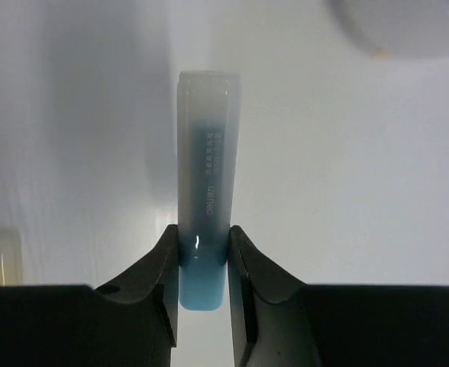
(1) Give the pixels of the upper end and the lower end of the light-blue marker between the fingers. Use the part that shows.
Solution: x=202, y=71 and x=203, y=310
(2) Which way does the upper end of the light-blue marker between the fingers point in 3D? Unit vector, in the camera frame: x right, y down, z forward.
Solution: [0.03, -0.92, -0.39]
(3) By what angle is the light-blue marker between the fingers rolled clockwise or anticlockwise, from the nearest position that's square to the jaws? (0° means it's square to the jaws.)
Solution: 1° clockwise.
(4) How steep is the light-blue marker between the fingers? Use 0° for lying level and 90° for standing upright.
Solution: 12°.
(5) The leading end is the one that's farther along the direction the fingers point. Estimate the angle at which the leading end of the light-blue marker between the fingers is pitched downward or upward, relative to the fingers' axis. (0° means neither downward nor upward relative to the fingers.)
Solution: 65° upward.
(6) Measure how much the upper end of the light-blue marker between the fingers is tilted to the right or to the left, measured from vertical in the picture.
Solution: 0°.
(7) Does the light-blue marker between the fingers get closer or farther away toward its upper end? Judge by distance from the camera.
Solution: Closer.
